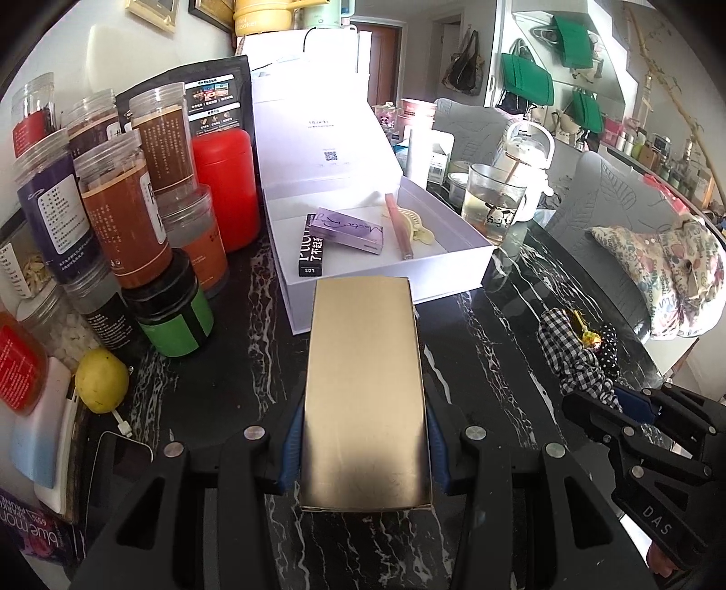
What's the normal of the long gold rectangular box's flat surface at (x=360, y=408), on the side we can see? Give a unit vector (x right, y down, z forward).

(-0.01, -0.61, -0.79)

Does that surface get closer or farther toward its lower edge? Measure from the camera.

Closer

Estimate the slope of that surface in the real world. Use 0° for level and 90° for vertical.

9 deg

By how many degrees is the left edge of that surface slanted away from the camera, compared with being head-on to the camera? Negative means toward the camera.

1

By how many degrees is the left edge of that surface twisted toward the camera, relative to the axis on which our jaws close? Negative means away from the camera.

-1

